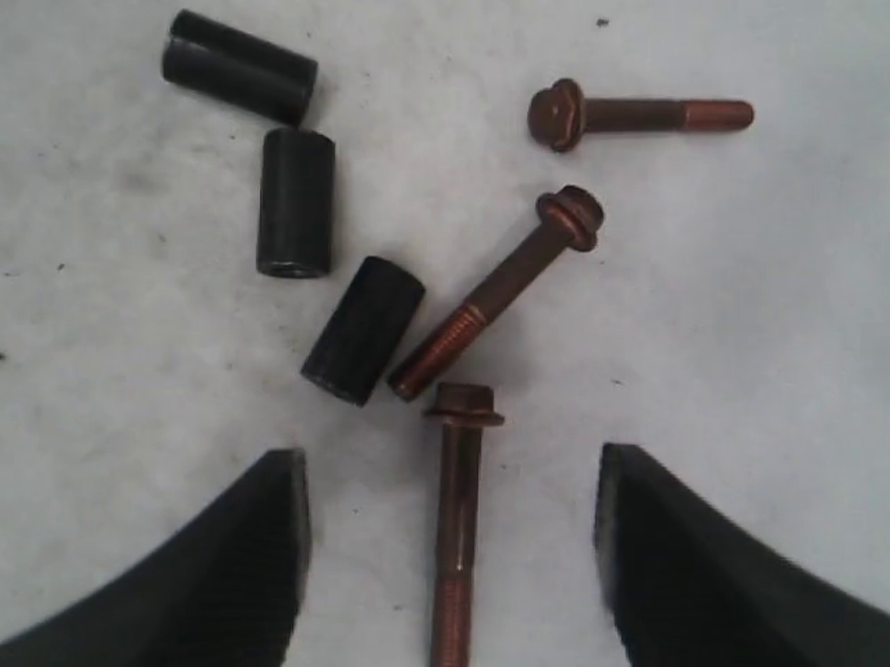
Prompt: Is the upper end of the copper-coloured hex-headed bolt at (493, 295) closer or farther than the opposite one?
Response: Farther

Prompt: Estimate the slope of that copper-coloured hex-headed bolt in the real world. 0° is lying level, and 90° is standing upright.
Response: 3 degrees

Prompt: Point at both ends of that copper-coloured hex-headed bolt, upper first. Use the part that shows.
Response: (592, 196) and (396, 393)

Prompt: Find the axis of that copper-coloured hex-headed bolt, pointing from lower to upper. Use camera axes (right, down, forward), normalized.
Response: [0.69, -0.69, 0.21]

